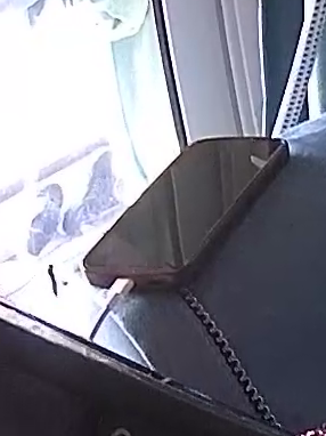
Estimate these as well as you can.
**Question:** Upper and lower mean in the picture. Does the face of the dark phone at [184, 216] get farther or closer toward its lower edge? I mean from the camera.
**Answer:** closer

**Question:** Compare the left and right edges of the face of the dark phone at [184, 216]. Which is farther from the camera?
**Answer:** left

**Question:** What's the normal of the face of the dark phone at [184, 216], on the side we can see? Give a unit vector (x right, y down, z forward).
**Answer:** (-0.19, -0.86, -0.47)

